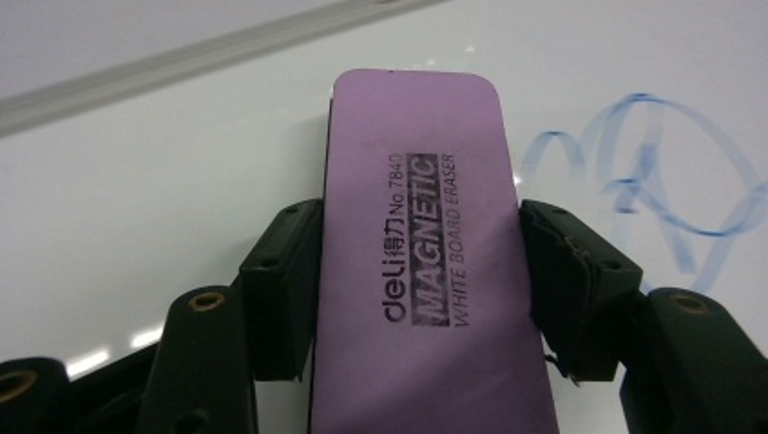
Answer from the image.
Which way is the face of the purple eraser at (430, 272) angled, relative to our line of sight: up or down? up
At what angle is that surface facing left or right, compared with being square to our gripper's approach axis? 5° right
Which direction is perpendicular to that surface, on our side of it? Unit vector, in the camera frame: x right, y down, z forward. [0.07, -0.42, -0.90]
